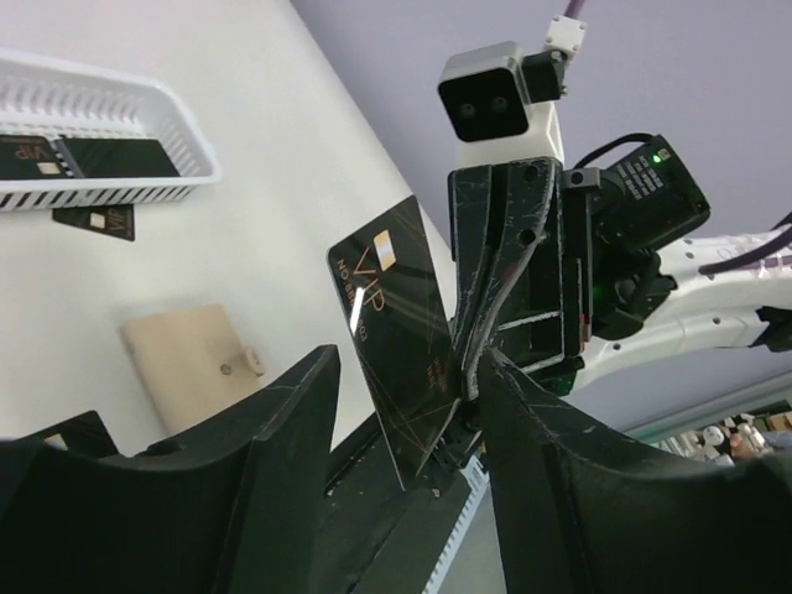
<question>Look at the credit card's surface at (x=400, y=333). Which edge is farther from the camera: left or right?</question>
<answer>Right</answer>
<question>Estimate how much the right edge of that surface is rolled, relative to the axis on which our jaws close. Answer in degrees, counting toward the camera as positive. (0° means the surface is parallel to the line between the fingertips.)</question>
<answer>-57</answer>
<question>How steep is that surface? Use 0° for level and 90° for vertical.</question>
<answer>28 degrees</answer>
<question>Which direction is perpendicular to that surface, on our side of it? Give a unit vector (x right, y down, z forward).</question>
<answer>x=0.82, y=-0.01, z=-0.58</answer>
